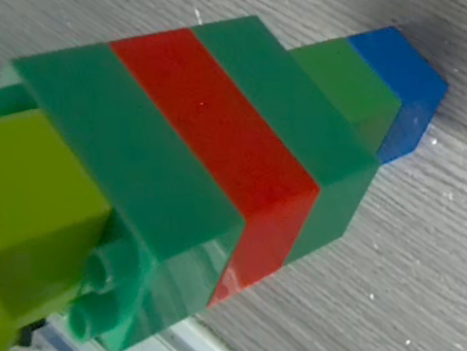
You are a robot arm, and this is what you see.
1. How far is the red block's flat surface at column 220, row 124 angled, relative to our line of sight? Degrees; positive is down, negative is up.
-39
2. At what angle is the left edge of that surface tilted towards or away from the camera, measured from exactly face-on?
towards by 17 deg
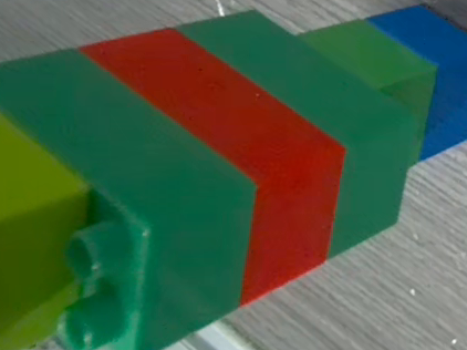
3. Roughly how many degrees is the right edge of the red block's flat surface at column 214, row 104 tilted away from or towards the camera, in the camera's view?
away by 8 deg
